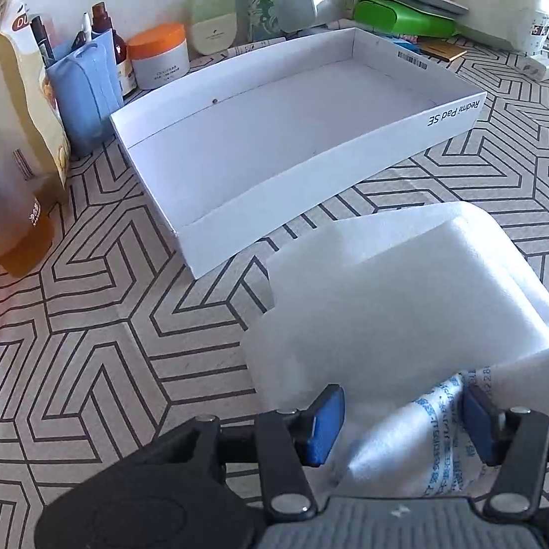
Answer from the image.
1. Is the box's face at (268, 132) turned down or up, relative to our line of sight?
Up.
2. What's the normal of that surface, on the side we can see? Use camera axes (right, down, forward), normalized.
[-0.12, -0.54, -0.83]
